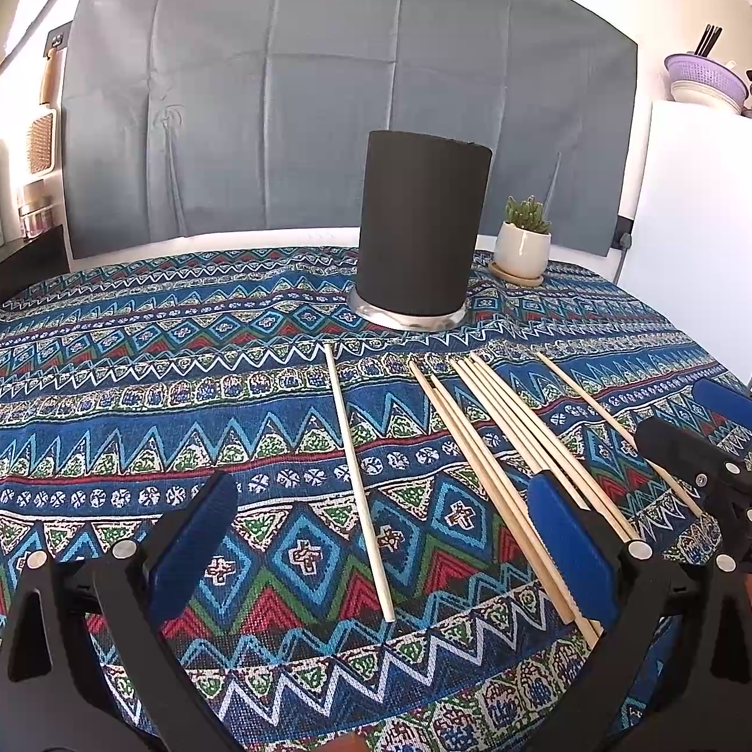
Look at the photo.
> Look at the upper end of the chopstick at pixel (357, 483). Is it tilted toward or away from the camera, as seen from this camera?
Away
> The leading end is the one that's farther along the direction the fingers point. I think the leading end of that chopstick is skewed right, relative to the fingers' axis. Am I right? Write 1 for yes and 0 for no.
0
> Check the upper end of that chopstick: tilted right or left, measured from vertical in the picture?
Left
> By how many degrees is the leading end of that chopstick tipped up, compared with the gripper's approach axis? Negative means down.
20
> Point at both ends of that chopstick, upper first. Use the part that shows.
(327, 342) and (391, 622)
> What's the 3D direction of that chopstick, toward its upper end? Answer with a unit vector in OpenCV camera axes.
x=-0.21, y=-0.58, z=0.79
